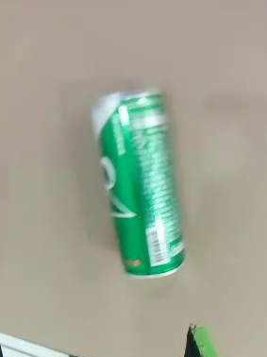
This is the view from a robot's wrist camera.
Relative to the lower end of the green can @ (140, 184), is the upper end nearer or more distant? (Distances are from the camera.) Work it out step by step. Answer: Ends: upper (122, 91); lower (155, 276)
Axis, lower to upper (right, down, forward): (-0.17, -0.97, -0.16)
Result: Nearer.
